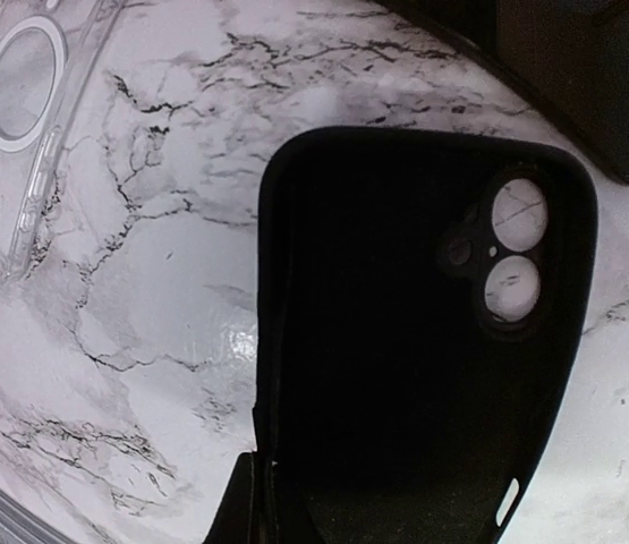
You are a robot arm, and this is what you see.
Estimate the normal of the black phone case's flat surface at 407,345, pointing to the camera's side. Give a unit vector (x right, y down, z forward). [-0.17, 0.21, -0.96]
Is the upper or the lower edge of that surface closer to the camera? The upper edge
